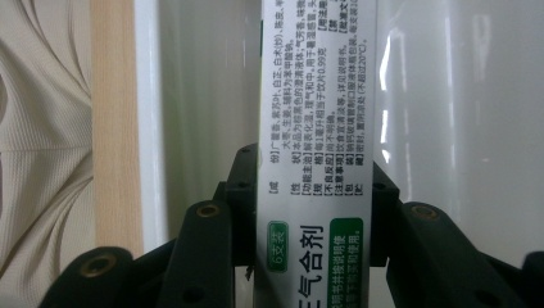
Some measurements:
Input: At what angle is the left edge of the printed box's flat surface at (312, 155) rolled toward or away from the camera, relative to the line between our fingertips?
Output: 2 deg away.
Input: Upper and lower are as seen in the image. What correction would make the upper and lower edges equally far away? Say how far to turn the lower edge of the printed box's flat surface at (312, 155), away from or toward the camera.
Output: Turn it 2 deg toward the camera.
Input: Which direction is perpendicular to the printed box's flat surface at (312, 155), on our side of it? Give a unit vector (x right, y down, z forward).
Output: x=-0.03, y=0.02, z=-1.00
